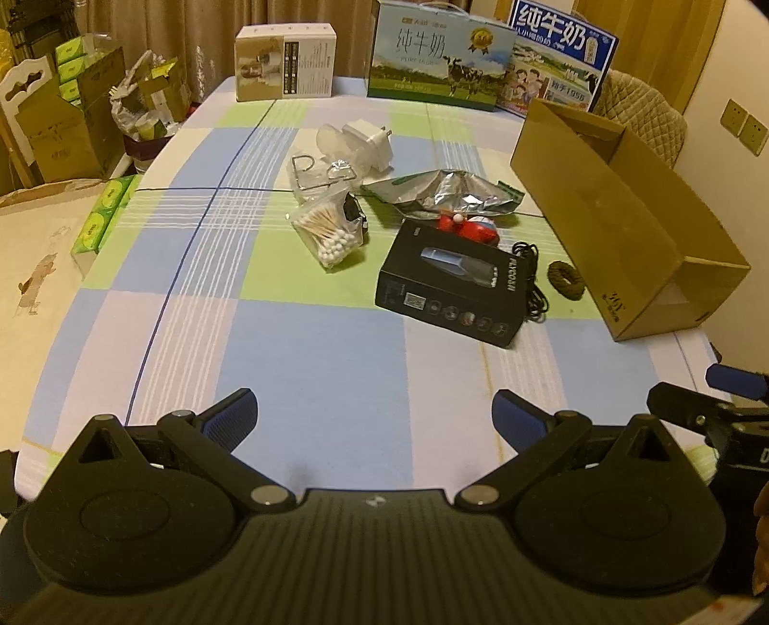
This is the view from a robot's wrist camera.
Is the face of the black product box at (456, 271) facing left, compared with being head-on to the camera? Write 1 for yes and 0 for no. 0
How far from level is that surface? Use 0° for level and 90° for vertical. 1°
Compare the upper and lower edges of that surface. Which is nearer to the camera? the lower edge
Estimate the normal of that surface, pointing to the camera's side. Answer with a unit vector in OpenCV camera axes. [0.13, -0.59, -0.80]
